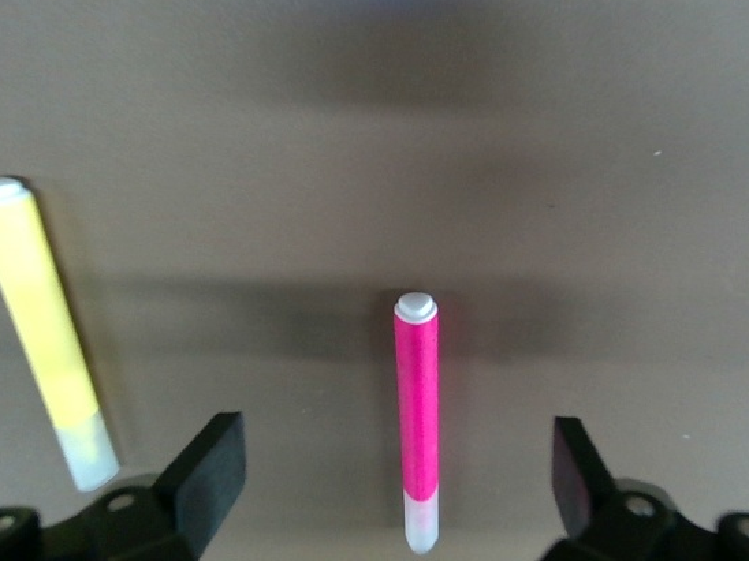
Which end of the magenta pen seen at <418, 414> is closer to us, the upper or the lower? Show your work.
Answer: Ends: lower <424, 553>; upper <413, 292>
Axis, upper to lower (right, down, forward): (0.07, 0.85, 0.52)
Result: The upper end
